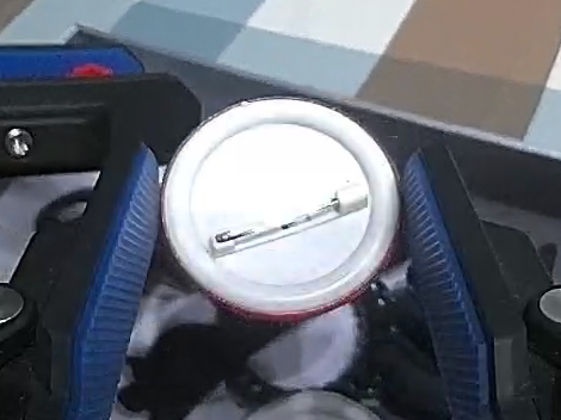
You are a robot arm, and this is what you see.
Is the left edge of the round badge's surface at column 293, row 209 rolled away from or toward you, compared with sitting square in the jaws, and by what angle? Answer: 3° away
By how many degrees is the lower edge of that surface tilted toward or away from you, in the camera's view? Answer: 17° toward
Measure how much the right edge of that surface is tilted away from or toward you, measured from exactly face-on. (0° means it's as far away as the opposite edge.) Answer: 2° toward
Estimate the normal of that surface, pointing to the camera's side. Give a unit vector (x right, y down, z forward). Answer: x=-0.05, y=-0.29, z=-0.95
